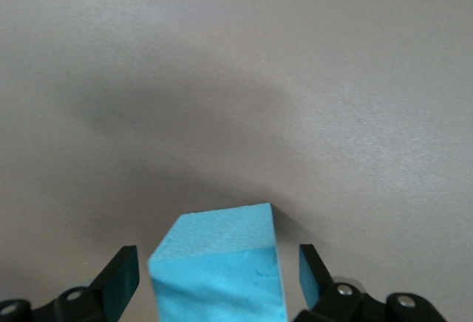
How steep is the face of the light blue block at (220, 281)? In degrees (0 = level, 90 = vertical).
6 degrees
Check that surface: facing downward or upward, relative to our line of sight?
down
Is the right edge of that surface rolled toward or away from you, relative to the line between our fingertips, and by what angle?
toward by 4 degrees
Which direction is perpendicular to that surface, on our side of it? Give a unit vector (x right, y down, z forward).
(-0.07, 0.09, -0.99)
